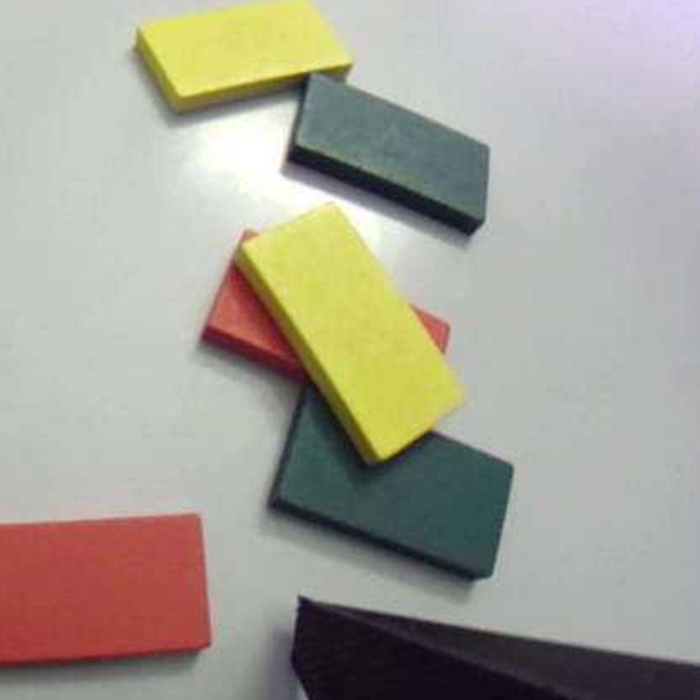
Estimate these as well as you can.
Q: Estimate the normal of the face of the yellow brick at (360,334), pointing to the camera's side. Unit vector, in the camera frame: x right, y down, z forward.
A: x=0.40, y=-0.33, z=-0.86
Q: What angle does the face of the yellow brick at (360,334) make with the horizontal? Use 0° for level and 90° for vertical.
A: 2°
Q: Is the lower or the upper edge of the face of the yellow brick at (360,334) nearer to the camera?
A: lower
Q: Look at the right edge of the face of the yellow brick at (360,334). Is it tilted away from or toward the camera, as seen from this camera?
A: away
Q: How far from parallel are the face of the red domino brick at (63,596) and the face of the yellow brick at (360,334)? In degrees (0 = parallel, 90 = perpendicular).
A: 2°
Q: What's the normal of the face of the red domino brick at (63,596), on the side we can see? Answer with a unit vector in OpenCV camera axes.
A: x=0.37, y=-0.36, z=-0.86
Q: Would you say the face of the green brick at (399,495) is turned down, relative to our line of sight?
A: no
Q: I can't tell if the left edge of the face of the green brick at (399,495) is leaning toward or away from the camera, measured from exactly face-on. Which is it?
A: toward
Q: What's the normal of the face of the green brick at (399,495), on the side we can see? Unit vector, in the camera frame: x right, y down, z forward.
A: x=0.39, y=-0.32, z=-0.87
